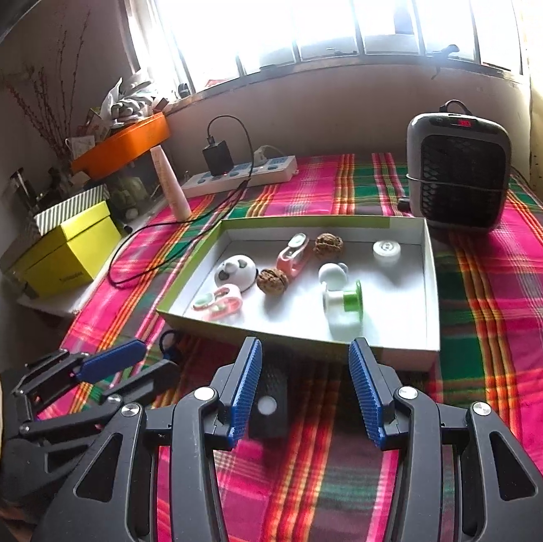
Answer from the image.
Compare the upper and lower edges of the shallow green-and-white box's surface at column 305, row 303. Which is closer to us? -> lower
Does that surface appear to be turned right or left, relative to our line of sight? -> left
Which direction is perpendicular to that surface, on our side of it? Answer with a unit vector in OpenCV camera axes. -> x=-0.28, y=-0.70, z=-0.66
